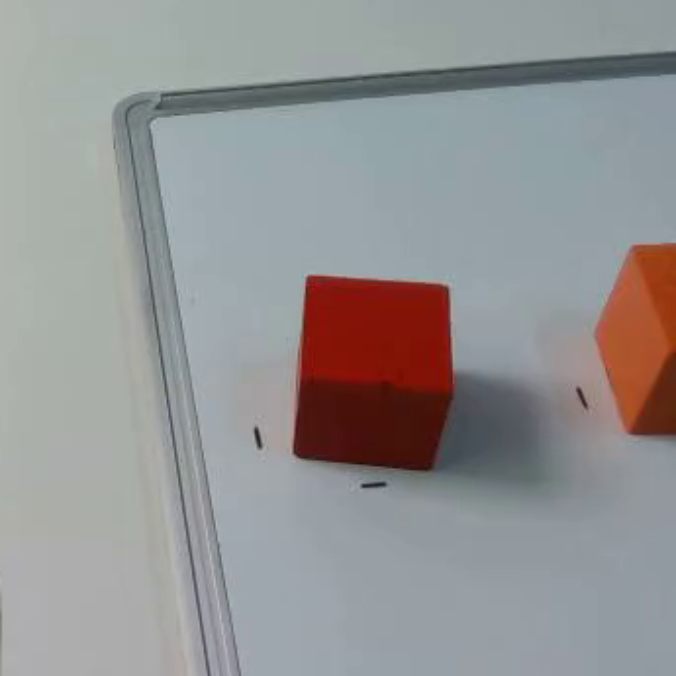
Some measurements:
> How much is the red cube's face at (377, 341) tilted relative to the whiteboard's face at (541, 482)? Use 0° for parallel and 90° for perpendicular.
1°
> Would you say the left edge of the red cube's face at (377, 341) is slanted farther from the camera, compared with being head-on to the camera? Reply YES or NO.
NO
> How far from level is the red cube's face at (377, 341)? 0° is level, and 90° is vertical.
1°
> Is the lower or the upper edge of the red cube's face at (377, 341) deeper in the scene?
upper
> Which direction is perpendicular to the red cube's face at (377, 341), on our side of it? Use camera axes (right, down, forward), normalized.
x=0.09, y=-0.64, z=-0.77
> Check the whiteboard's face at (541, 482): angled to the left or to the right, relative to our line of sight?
right
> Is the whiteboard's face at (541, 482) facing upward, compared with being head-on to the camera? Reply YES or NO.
YES
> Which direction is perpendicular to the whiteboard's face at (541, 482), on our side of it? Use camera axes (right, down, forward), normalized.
x=0.11, y=-0.64, z=-0.76
